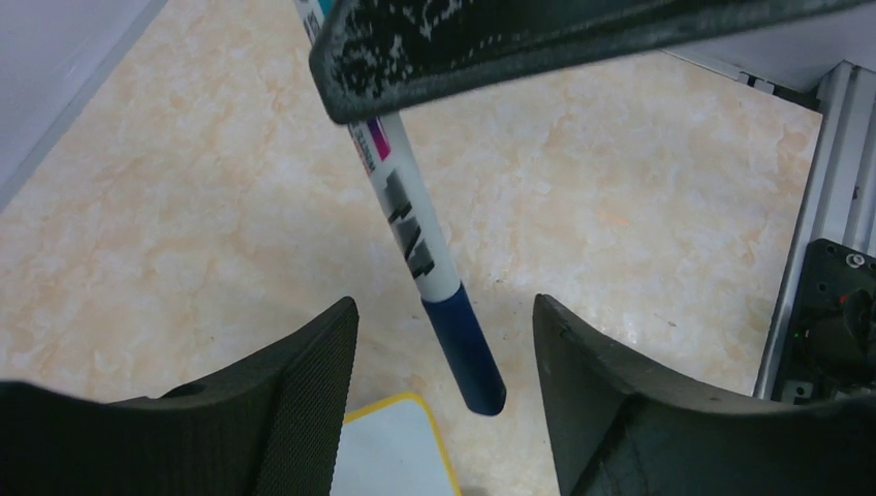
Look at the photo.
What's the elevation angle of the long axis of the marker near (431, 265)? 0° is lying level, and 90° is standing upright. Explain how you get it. Ends: upper (369, 117); lower (495, 414)
Axis, lower to upper (right, down, forward): [-0.34, -0.83, -0.44]
Up: [0.01, -0.27, -0.96]
Result: 40°.
